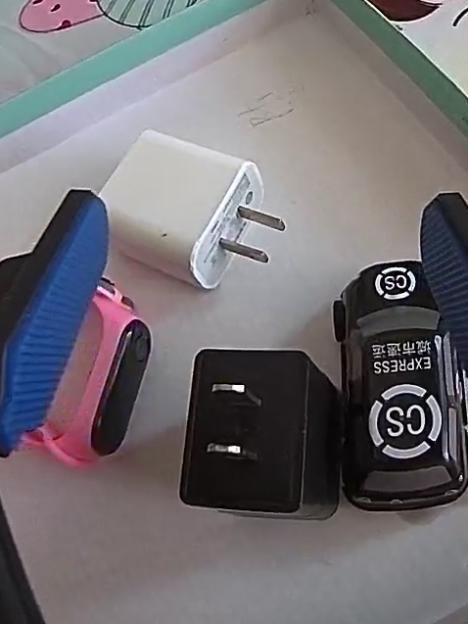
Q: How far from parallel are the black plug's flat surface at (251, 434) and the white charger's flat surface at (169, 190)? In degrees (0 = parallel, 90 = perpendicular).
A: 2°.
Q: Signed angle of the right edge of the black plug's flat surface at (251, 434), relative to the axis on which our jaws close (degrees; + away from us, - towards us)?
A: -10
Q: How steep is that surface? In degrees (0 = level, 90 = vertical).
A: 2°.
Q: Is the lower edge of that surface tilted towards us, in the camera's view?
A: Yes.
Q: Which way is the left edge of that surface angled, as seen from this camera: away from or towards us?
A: Away from us.
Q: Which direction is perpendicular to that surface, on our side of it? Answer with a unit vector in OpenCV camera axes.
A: (-0.20, -0.34, -0.92)
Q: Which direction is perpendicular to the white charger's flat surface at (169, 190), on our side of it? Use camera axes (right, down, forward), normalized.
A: (-0.24, -0.34, -0.91)
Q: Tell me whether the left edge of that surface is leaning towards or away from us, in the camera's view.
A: Away from us.
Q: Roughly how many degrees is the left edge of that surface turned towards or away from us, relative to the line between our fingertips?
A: Away from us by 12°.
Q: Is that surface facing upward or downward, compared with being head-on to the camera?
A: Upward.
